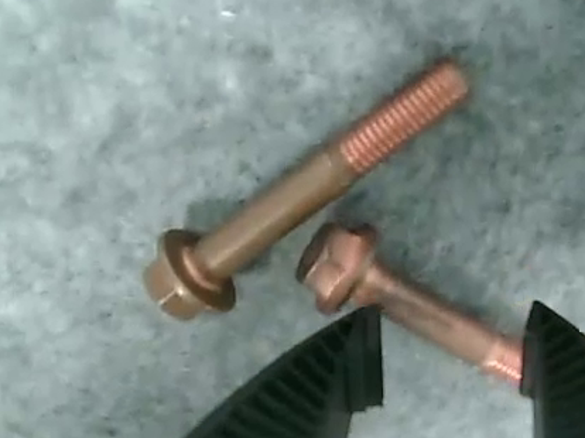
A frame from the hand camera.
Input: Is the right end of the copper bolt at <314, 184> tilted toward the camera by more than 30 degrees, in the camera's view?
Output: no
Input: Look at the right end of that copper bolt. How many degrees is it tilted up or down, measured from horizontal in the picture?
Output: 37 degrees up
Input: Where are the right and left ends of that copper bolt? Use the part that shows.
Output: <461, 72> and <156, 303>
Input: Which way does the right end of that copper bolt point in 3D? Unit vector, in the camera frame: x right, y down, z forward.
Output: x=0.75, y=-0.58, z=-0.32
